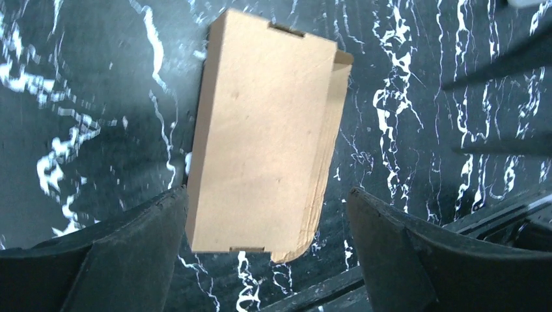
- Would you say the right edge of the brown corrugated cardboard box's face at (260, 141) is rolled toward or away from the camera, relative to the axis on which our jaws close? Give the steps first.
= Normal (right, down, forward): x=0.39, y=0.20, z=-0.90
Line between the fingertips: x=1.00, y=0.00, z=0.02
Result: away from the camera
